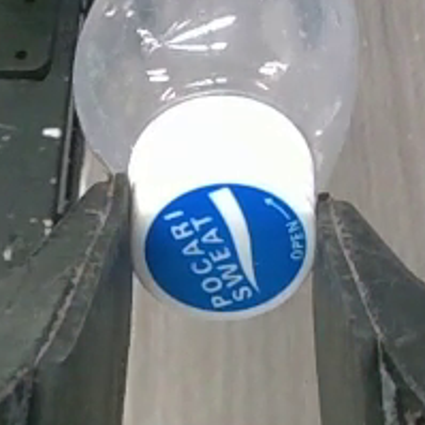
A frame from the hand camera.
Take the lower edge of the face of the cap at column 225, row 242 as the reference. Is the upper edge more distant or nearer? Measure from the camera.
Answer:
nearer
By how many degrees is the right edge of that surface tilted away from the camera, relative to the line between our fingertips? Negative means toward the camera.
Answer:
2
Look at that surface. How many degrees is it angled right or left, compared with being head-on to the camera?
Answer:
1 deg right
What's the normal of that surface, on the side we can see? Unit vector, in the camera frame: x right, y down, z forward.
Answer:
(0.00, 0.40, -0.92)
